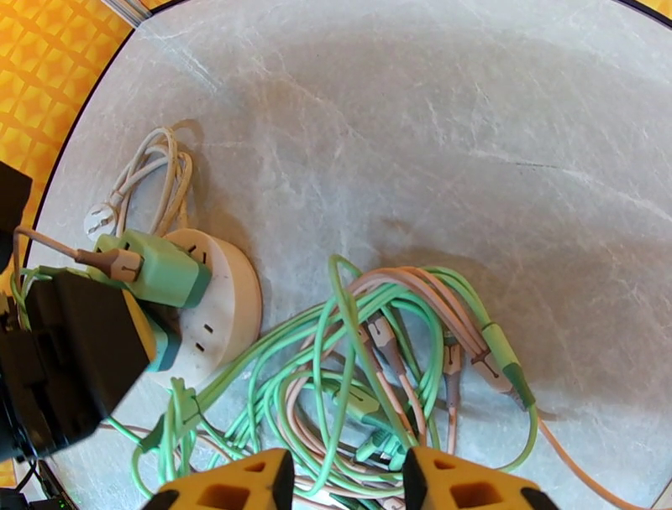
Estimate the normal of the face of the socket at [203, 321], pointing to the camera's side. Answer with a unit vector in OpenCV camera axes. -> [-0.27, -0.25, -0.93]
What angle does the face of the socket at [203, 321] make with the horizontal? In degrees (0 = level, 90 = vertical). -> 5 deg
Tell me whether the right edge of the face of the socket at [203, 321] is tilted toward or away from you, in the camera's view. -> toward
